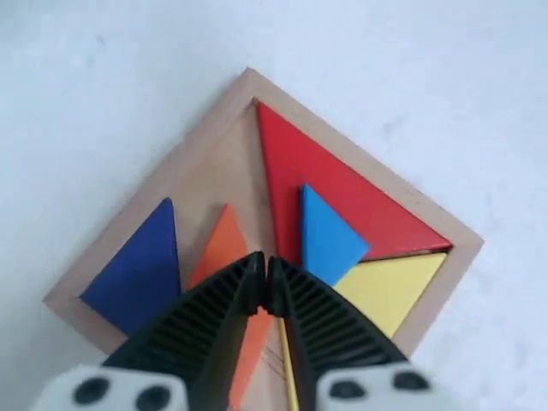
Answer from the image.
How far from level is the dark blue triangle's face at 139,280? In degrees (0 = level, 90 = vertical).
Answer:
4 deg.
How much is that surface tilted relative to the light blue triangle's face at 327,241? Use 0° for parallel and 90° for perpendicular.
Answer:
7 deg.
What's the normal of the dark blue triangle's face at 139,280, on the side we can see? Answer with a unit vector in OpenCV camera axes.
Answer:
(0.03, -0.19, -0.98)
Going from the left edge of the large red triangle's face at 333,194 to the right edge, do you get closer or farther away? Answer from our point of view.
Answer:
Farther away.
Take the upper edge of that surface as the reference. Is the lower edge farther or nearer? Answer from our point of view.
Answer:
Nearer.
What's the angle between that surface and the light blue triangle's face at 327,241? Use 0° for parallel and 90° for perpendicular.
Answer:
4 deg.
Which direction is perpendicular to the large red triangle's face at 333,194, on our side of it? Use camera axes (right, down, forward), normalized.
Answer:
(0.07, -0.16, -0.98)
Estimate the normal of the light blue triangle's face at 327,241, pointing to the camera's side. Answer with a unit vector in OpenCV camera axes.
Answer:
(0.14, -0.18, -0.97)
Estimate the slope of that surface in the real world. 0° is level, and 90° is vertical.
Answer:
4 deg.
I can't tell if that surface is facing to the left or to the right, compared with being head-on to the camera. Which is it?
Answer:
To the right.
